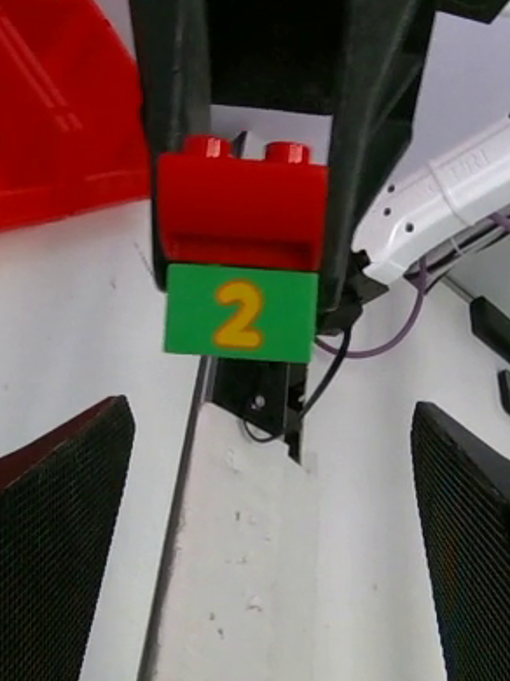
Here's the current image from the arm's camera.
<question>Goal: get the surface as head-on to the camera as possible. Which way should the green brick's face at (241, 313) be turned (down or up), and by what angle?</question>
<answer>turn it 8 degrees up</answer>
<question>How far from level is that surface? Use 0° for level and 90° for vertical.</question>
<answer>60 degrees</answer>
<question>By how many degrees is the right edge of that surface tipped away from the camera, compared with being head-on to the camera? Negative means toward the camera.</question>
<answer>-3</answer>
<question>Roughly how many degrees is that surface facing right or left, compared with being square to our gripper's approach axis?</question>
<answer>2 degrees right</answer>
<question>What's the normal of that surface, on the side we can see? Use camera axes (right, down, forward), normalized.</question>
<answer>(-0.03, 0.18, -0.98)</answer>
